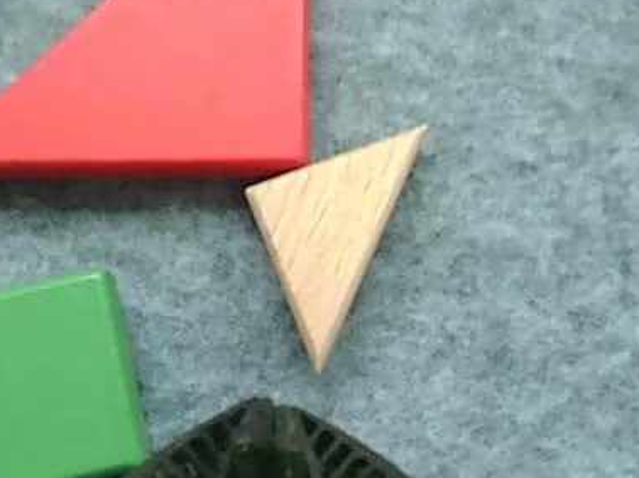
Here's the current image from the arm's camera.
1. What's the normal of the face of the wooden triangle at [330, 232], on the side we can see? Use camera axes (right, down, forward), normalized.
x=-0.01, y=-0.20, z=-0.98
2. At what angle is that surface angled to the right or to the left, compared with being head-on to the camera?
0°
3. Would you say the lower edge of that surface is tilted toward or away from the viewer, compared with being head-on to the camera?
toward the viewer
